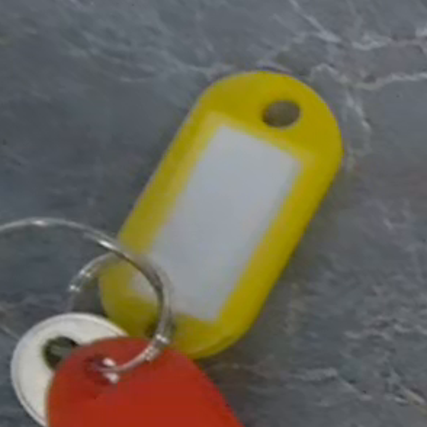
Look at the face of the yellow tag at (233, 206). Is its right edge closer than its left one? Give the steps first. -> Normal (right, down, forward): x=-0.29, y=-0.49, z=-0.83
Result: yes
